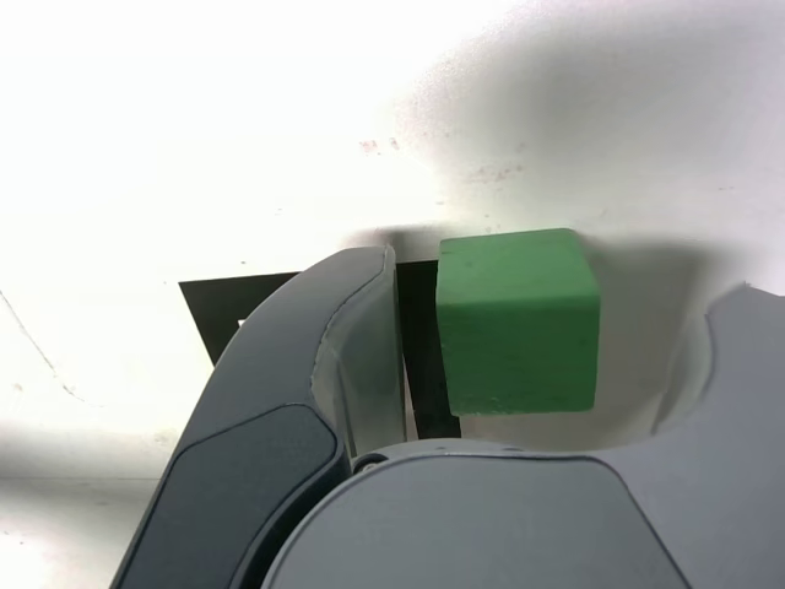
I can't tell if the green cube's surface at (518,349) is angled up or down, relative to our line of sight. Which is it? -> down
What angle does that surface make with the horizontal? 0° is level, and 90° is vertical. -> 1 degree
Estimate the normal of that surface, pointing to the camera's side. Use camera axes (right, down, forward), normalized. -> [-0.11, 0.50, -0.86]
